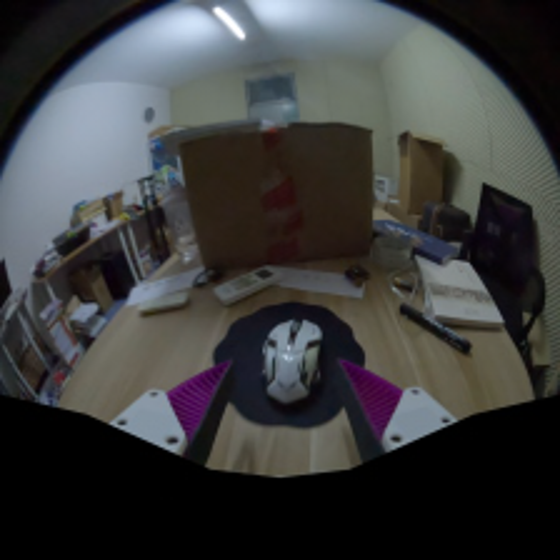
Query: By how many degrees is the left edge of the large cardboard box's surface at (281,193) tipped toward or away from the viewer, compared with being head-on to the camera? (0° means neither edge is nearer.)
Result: 2 degrees toward
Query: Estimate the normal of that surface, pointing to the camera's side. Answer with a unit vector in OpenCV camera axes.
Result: x=0.03, y=0.51, z=-0.86
